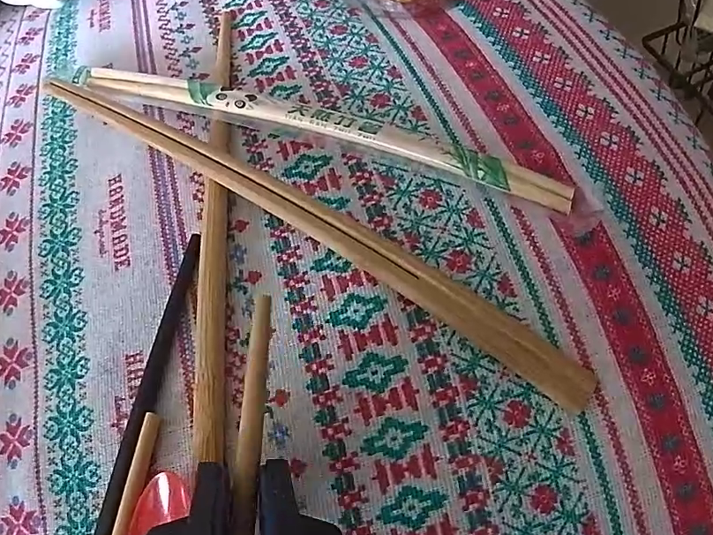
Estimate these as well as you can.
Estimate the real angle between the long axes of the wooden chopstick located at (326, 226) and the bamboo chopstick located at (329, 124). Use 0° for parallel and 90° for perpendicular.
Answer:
11 deg.
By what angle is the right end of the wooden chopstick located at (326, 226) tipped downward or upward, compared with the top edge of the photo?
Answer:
30 deg down.
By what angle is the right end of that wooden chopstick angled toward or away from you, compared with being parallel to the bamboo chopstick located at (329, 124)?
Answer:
3 deg toward.
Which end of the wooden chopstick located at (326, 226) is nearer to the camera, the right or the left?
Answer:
Right.
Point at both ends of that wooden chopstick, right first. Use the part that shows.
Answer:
(589, 398) and (47, 82)
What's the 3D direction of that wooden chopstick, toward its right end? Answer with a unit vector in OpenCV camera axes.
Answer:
[0.80, 0.49, -0.34]
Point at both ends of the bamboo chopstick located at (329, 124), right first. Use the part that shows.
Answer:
(572, 203) and (77, 78)
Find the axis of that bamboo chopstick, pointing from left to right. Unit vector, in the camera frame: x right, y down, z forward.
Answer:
[0.89, 0.34, -0.30]
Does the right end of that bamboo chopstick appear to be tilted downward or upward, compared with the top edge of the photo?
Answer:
Down.
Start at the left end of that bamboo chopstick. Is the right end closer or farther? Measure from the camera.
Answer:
Closer.
